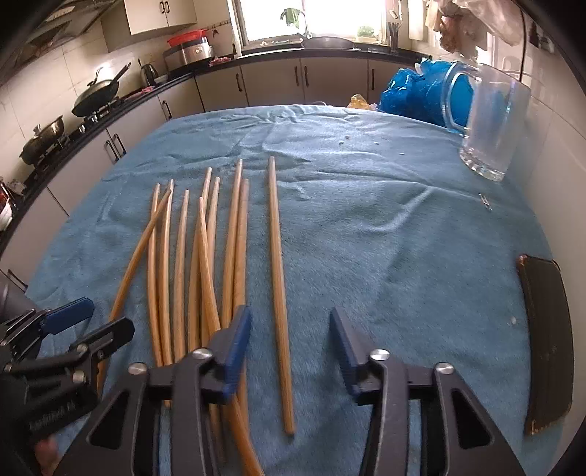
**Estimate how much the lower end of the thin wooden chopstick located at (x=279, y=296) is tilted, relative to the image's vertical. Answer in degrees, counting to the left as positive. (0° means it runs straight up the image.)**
-4

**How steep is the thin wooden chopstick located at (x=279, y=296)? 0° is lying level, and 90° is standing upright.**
1°

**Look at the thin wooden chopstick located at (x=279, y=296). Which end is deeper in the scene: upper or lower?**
upper

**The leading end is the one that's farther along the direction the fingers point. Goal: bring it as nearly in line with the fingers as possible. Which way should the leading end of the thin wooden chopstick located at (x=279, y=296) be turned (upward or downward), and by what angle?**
turn it 40° down

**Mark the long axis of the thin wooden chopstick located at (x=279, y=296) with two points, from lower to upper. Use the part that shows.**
(x=290, y=434) and (x=271, y=156)

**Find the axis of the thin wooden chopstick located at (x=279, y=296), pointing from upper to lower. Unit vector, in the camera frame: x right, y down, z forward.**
(0.09, 0.78, -0.62)

